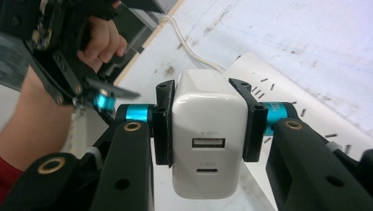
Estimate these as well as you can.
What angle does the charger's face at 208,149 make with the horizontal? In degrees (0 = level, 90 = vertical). 61 degrees.
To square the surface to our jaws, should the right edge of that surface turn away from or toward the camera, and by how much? Turn it 1 degree away from the camera.
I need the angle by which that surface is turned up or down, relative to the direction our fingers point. 1 degree down.
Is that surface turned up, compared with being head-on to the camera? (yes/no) No.
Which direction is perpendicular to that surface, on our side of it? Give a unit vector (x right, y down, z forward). [-0.02, 0.33, -0.94]
